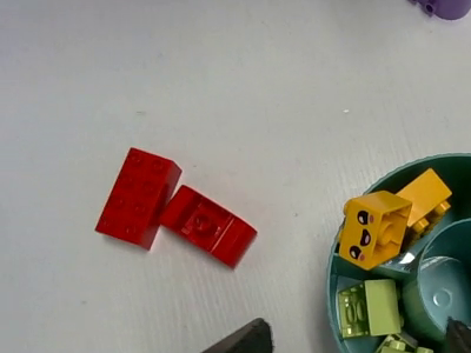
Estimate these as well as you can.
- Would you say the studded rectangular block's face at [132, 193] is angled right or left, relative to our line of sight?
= Left
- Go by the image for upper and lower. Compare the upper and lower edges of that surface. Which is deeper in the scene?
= The upper edge
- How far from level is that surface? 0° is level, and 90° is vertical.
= 1 deg
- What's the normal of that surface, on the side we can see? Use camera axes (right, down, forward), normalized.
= (-0.20, -0.33, -0.92)
